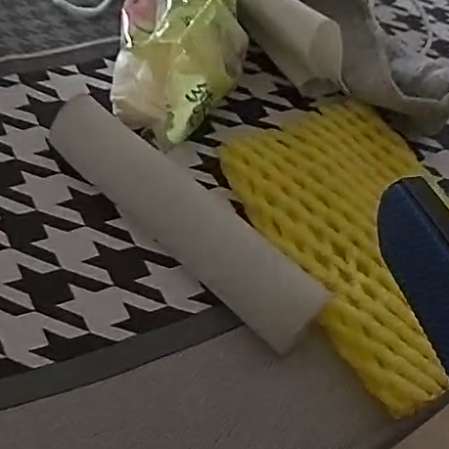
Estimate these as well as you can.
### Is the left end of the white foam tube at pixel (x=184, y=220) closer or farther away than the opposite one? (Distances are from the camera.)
farther away

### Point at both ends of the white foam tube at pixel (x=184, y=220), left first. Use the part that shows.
(x=63, y=107) and (x=310, y=328)

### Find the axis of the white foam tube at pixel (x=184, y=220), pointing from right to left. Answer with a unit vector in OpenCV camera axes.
(-0.73, -0.64, 0.26)

